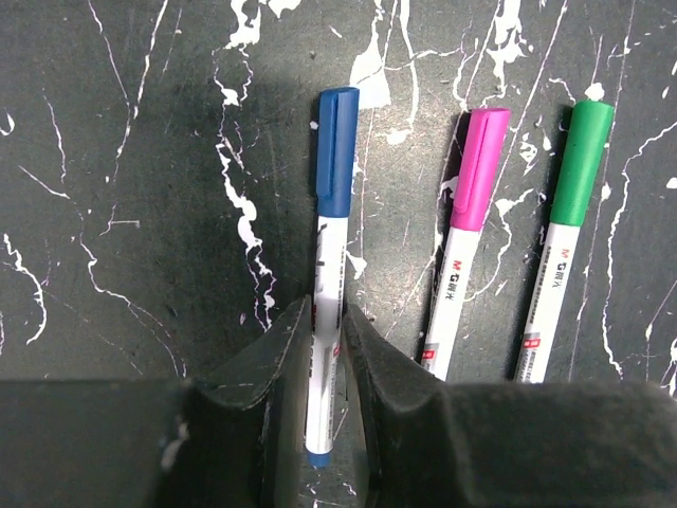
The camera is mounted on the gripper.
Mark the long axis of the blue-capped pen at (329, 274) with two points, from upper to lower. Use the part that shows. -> (338, 87) and (319, 467)
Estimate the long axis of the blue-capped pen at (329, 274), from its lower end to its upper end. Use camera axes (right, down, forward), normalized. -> (0.06, -0.96, -0.26)
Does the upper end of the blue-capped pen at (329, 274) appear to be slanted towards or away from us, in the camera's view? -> Towards us
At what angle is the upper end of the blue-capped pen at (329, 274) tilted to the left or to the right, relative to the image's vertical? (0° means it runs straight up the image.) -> To the right by 3°
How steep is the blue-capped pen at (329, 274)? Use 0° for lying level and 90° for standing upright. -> 1°
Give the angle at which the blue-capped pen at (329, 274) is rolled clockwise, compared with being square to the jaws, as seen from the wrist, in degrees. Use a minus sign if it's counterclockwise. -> 3
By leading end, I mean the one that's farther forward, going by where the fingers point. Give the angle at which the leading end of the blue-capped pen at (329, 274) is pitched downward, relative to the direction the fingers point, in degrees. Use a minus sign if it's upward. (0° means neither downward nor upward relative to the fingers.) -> -56
